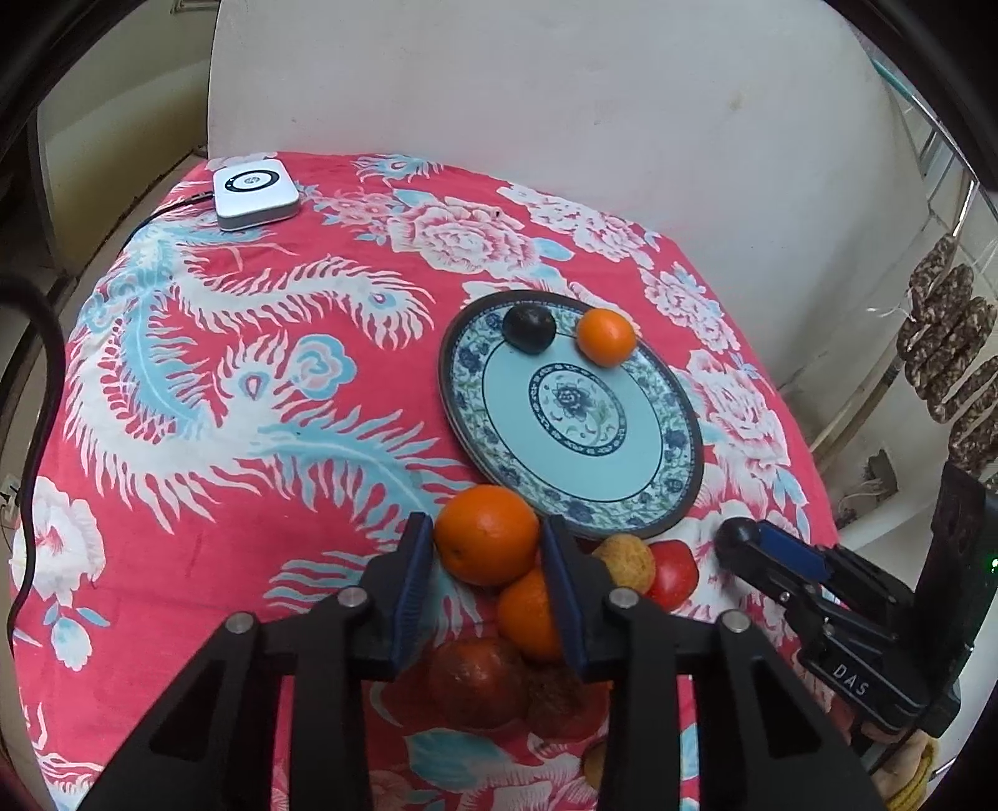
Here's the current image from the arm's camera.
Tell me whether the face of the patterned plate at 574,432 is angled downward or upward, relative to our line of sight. up
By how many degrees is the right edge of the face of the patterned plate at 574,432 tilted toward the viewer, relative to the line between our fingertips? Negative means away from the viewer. -17
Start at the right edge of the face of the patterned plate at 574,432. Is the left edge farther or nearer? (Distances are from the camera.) nearer
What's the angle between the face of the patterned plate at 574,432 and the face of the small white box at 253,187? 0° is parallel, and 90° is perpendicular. 3 degrees
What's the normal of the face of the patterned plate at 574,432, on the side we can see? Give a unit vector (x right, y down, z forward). (0.34, -0.58, -0.74)
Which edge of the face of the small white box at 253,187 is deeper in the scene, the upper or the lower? upper
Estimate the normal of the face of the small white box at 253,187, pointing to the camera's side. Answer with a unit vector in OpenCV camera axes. (0.36, -0.53, -0.77)
